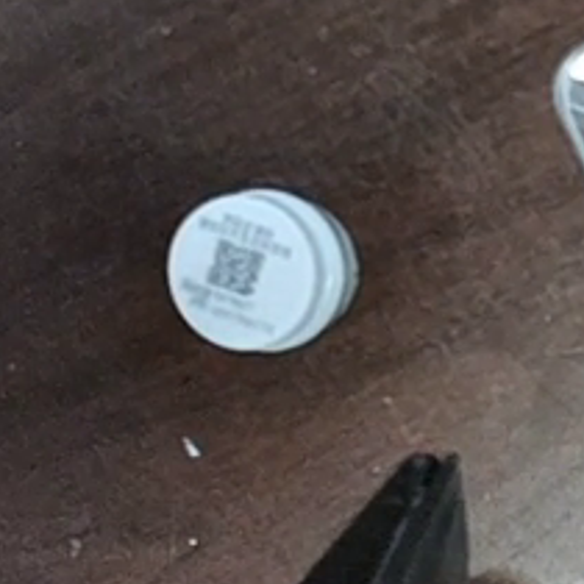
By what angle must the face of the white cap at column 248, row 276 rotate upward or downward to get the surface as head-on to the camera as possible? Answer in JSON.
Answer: {"turn": "up", "degrees": 2}
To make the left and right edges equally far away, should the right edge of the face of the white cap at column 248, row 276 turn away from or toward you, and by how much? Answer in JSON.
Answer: {"turn": "away", "degrees": 11}
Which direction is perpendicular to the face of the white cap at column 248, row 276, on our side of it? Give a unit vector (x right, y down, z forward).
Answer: x=-0.15, y=0.05, z=-0.99
